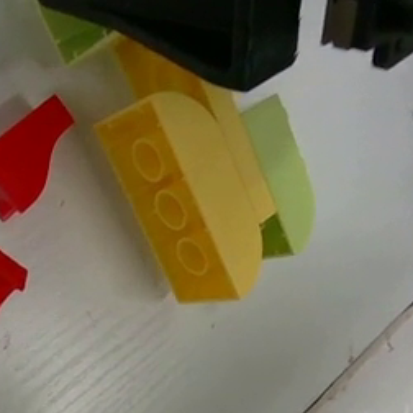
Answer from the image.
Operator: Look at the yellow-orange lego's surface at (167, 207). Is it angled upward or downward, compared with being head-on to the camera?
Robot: downward
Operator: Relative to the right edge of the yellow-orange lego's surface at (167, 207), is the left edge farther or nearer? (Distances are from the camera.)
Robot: farther
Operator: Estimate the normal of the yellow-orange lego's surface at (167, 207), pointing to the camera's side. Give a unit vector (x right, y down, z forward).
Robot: (-0.62, 0.38, -0.68)
